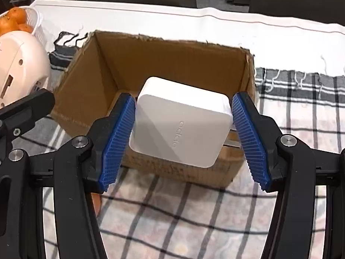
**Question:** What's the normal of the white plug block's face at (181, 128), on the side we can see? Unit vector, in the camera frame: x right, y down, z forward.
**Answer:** [-0.09, 0.62, -0.78]

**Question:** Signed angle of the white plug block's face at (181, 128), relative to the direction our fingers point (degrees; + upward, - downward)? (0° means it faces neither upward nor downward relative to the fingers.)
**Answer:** -1

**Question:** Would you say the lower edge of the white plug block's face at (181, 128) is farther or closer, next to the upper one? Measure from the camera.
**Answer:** farther

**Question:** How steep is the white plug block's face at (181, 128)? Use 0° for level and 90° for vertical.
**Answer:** 63°

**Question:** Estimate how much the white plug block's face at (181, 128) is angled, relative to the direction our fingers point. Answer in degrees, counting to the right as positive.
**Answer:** -3

